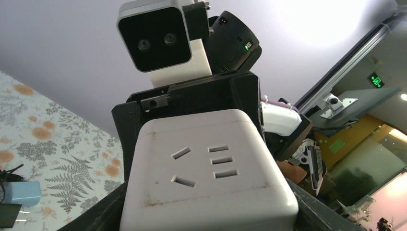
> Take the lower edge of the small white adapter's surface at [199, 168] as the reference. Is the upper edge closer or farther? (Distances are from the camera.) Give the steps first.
Normal (right, down, forward): [-0.08, -0.83, -0.55]
Result: Farther
